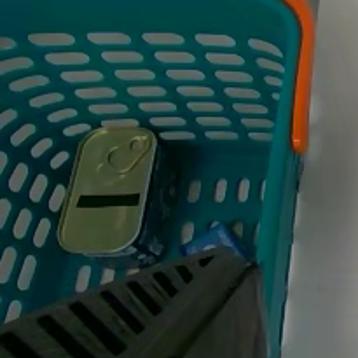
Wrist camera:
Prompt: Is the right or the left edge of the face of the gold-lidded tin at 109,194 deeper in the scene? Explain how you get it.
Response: Normal (right, down, forward): [-0.39, -0.42, -0.82]
Result: Left

